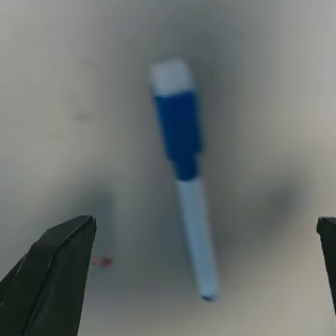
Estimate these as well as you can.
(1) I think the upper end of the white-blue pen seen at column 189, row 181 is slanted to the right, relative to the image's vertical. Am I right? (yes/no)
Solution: No
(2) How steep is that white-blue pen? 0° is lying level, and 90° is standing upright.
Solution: 2°
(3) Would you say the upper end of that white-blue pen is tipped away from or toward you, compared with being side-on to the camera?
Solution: Toward me
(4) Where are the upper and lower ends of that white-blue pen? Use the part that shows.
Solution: column 168, row 60 and column 209, row 300
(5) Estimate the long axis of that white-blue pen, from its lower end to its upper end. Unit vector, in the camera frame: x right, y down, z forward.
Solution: [-0.16, -0.78, -0.61]
